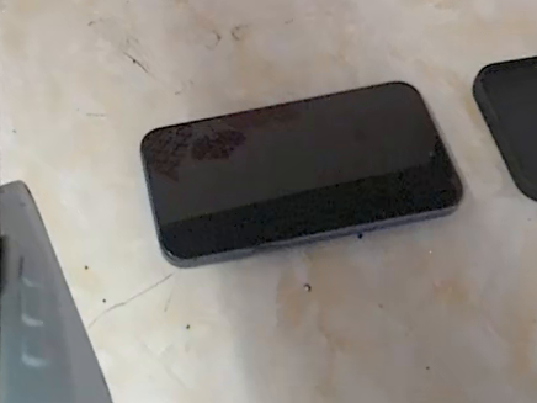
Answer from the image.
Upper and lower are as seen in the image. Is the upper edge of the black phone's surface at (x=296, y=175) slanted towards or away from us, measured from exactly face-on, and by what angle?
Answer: 30° away
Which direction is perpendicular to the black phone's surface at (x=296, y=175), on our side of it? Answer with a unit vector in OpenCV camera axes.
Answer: (0.09, -0.48, -0.87)
